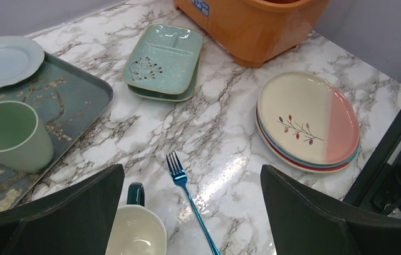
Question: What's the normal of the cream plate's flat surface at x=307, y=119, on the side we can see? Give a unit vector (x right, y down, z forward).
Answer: x=0.14, y=-0.50, z=-0.86

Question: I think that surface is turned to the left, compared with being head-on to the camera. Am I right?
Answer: nope

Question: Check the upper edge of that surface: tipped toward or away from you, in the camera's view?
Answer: away from me

